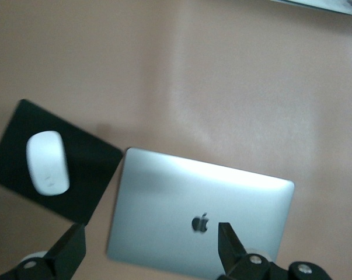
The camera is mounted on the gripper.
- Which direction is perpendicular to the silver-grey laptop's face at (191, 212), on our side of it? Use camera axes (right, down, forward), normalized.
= (0.04, 0.06, -1.00)
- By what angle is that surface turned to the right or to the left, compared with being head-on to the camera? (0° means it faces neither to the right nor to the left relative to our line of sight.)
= 6 degrees to the right.
